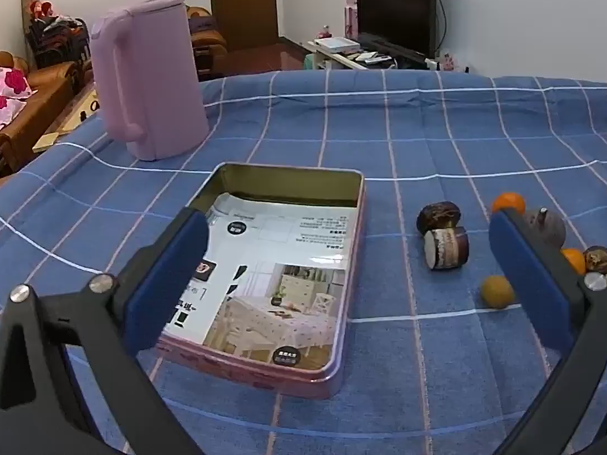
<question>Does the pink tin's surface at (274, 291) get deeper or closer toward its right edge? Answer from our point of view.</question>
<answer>Closer.</answer>
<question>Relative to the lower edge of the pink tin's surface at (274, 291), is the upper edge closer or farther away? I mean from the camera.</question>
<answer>Farther away.</answer>
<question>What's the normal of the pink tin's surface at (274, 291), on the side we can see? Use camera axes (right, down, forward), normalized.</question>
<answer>[-0.09, -0.73, -0.68]</answer>
